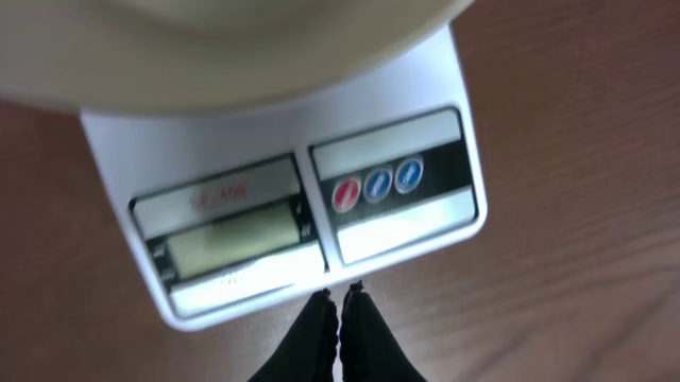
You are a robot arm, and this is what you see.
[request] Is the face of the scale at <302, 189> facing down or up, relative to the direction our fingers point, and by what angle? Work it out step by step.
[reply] Normal (right, down, forward): x=0.16, y=0.15, z=-0.98
Fingers: x=0.01, y=-0.44, z=0.90
Result: 17 degrees up
